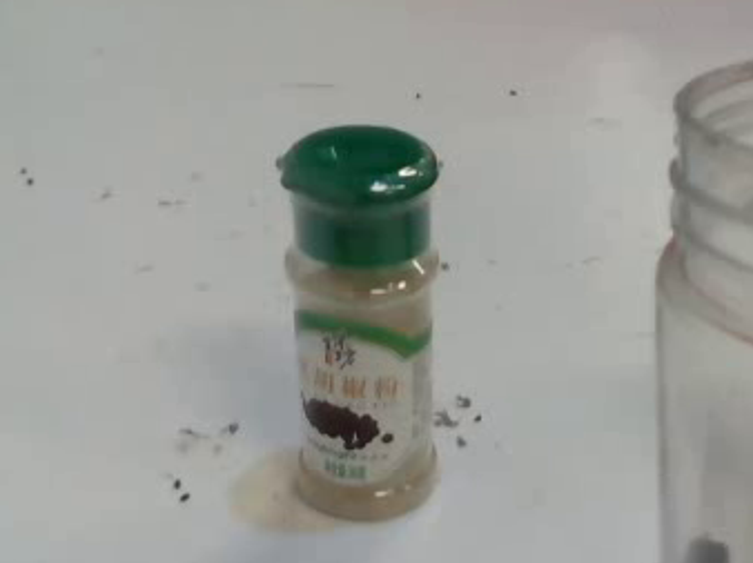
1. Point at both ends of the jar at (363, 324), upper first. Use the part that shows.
(353, 127) and (371, 518)
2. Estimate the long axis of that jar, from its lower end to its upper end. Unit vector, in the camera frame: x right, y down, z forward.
x=-0.03, y=-0.87, z=-0.50
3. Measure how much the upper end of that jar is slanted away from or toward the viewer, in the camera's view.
32 degrees toward.
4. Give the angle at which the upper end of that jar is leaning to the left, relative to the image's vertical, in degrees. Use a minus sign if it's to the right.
3
